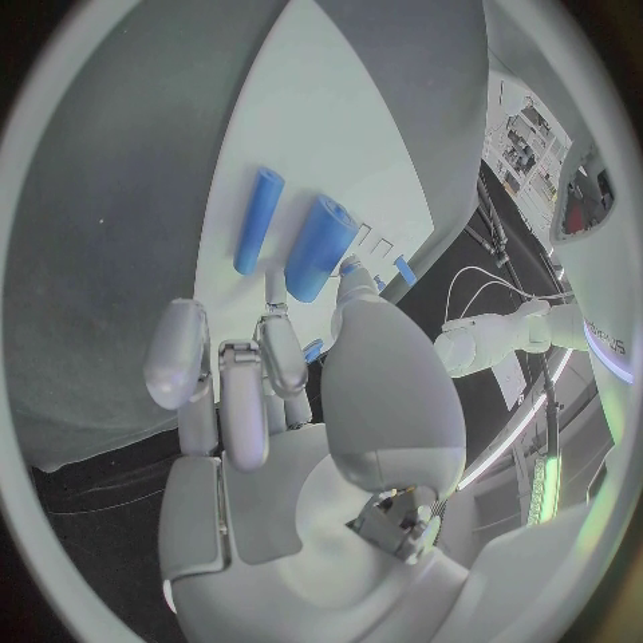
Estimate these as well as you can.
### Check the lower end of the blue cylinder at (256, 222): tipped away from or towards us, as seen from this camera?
away

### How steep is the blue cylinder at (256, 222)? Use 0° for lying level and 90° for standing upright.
0 degrees

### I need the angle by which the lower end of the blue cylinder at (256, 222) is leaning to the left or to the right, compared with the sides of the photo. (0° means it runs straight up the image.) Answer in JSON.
{"direction": "left", "degrees": 18}

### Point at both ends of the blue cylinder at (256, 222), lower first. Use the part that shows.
(241, 273) and (274, 172)

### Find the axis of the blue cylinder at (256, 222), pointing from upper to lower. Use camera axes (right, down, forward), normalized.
x=-0.52, y=0.59, z=0.62

